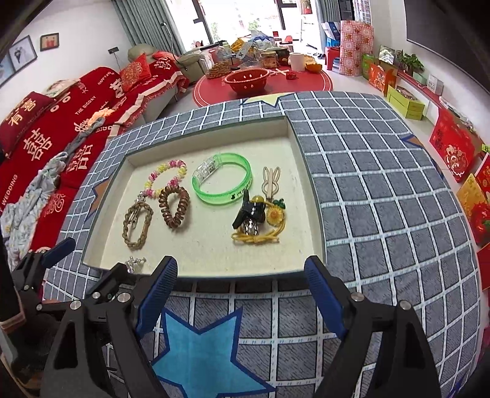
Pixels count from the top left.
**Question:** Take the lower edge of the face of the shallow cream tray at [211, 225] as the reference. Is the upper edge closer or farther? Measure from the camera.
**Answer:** farther

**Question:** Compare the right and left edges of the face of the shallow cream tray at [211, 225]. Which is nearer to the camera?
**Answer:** the right edge

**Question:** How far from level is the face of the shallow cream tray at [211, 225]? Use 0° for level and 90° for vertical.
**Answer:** 0 degrees

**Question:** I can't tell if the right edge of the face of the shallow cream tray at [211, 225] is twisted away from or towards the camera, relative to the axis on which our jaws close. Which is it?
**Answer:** towards the camera

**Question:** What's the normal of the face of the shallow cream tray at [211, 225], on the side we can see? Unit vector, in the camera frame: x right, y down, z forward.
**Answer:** (-0.19, -0.58, -0.79)

